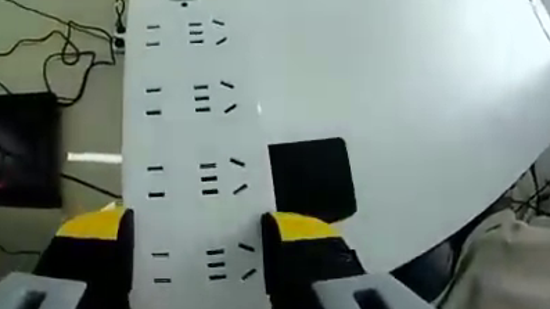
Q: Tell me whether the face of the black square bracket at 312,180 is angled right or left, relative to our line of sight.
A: Right.
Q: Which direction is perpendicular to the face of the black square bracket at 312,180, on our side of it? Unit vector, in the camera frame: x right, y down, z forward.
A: [0.37, -0.24, -0.90]
